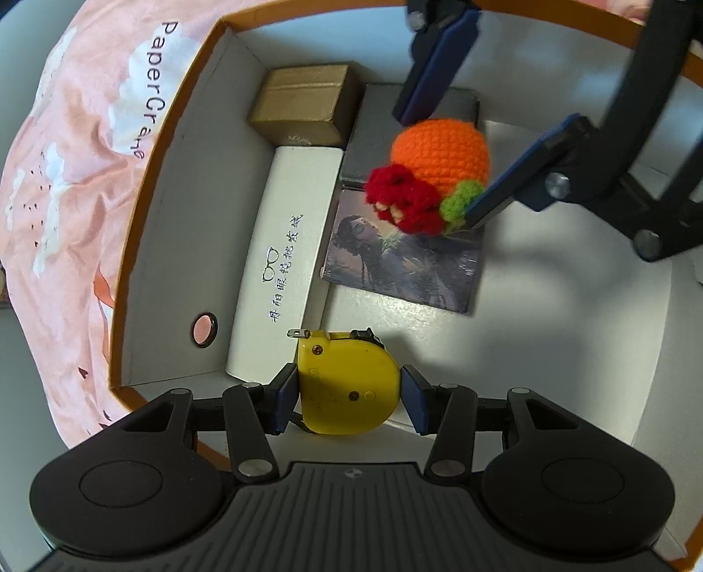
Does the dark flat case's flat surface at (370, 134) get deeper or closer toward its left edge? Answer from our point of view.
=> deeper
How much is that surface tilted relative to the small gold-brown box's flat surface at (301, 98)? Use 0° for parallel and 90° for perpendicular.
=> 1 deg
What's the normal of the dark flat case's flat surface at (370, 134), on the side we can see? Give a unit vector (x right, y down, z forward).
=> (-0.33, -0.02, -0.94)
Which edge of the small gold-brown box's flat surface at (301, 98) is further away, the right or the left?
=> left
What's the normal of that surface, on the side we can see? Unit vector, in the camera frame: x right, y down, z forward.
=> (-0.33, -0.03, -0.94)
